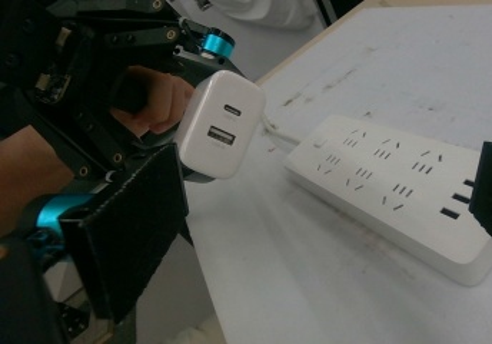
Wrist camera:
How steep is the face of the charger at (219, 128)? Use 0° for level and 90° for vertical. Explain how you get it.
Normal (right, down, forward): (0.23, 0.13, -0.96)
Up: (-0.55, -0.67, -0.51)
Result: 74°
